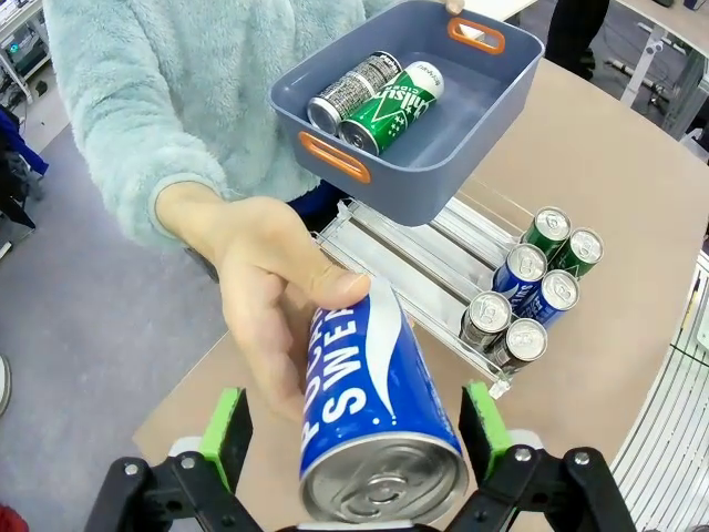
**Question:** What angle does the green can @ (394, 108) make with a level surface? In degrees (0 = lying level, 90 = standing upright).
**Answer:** 1°

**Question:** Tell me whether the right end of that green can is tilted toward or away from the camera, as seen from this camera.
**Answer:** Away from the camera

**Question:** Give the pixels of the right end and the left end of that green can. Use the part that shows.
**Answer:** (437, 69) and (352, 148)

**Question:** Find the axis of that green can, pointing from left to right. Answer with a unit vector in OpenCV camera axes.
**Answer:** x=0.63, y=-0.73, z=0.25

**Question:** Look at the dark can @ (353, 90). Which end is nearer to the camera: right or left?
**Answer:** The left end

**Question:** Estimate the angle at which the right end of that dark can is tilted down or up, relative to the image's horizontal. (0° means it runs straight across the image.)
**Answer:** Up by 39°

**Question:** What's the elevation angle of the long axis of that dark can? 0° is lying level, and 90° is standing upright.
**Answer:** 1°

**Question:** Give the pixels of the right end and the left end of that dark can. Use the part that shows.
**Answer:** (395, 57) and (313, 125)

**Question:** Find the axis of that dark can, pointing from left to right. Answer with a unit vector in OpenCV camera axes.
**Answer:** x=0.63, y=-0.72, z=0.29

